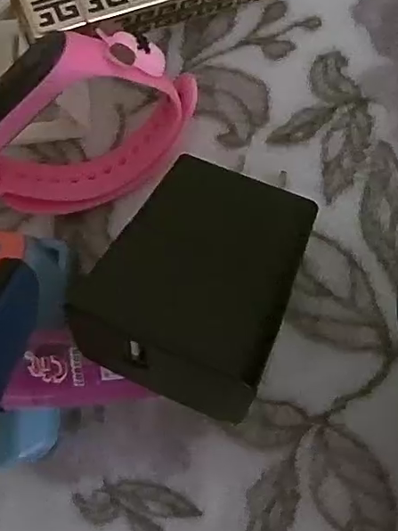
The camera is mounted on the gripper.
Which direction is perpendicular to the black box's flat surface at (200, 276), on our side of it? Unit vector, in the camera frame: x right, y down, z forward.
(0.02, -0.54, -0.84)
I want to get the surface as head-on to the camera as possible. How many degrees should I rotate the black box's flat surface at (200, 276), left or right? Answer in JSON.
{"turn": "left", "degrees": 1}
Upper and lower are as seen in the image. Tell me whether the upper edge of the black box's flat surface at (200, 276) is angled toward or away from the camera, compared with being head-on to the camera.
Away.
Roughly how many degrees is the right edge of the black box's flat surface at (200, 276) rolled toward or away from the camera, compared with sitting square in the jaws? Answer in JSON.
{"direction": "away", "degrees": 2}
